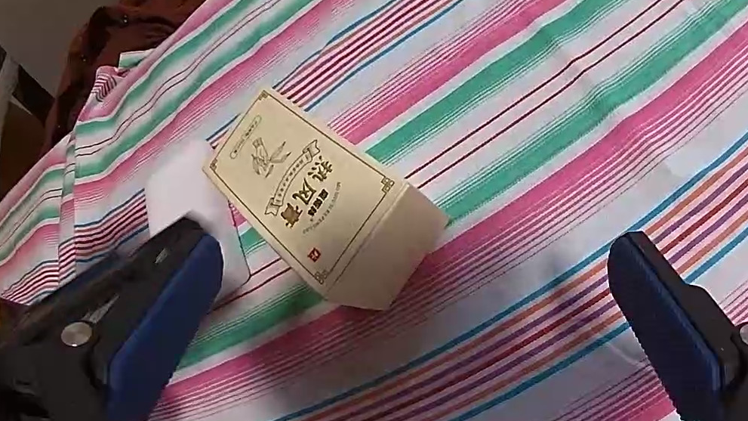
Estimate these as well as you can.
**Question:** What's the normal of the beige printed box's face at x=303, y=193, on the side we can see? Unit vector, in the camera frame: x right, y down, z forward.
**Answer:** (-0.46, -0.25, -0.85)

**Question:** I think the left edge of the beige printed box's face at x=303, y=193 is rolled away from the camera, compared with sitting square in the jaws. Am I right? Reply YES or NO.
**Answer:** YES

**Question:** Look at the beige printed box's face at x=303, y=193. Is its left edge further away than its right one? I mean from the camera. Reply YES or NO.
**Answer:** YES

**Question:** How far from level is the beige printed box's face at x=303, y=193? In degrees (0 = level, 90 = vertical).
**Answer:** 0°

